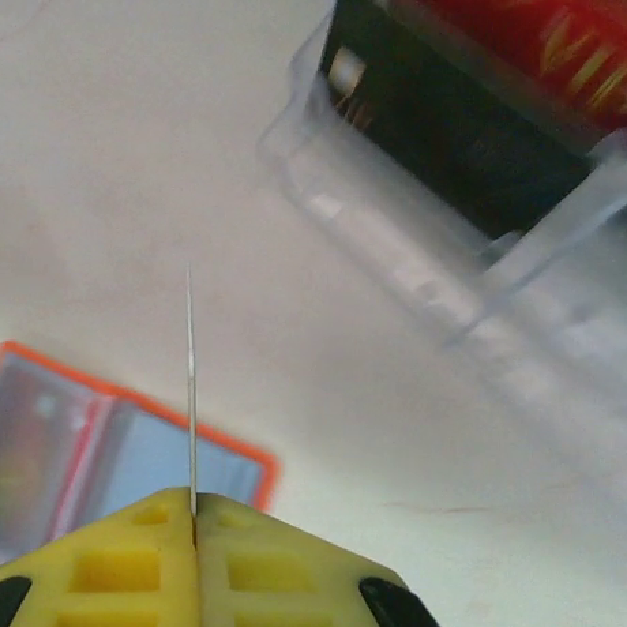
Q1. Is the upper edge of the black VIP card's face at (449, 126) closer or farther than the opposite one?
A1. Closer

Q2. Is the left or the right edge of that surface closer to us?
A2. The right edge

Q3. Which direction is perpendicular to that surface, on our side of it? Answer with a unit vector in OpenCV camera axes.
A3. (-0.68, 0.53, -0.51)

